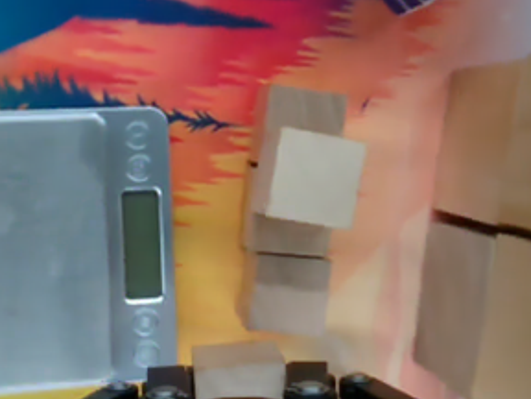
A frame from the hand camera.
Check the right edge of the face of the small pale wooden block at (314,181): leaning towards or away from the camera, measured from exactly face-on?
away
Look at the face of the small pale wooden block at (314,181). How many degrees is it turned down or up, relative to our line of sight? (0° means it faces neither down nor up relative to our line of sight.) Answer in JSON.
{"direction": "down", "degrees": 3}
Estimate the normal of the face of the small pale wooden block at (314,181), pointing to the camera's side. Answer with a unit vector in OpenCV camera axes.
(0.19, 0.07, -0.98)
